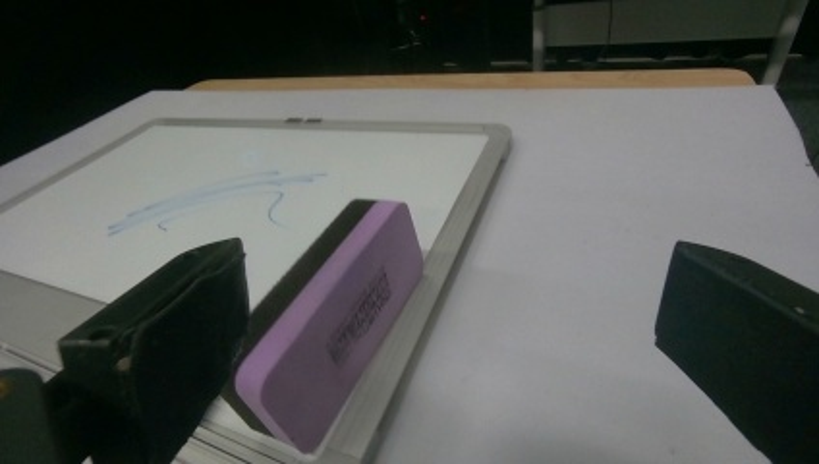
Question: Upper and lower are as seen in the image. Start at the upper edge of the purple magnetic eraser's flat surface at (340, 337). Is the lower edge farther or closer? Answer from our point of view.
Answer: farther

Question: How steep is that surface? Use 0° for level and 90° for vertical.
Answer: 83°

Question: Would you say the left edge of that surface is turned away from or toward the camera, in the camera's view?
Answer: toward the camera

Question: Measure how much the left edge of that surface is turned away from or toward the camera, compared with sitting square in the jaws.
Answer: 59° toward the camera

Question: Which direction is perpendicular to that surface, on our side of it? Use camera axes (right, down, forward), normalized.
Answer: (0.86, 0.08, -0.50)

